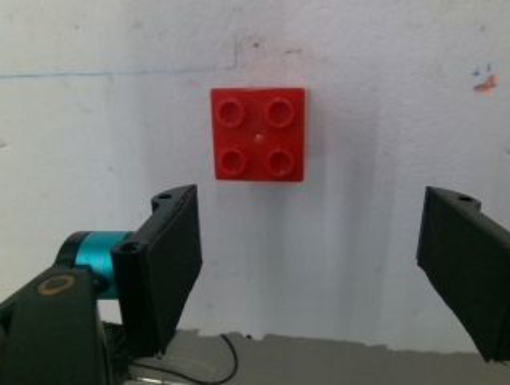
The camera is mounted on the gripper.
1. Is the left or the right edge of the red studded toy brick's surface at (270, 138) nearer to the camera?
right
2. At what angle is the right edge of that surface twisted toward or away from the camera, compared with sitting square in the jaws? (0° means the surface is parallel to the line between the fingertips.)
toward by 8°
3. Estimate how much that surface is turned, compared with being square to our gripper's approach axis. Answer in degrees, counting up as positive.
-1
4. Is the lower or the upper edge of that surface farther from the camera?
lower
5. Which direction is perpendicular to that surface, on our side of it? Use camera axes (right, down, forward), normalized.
(-0.20, 0.31, -0.93)
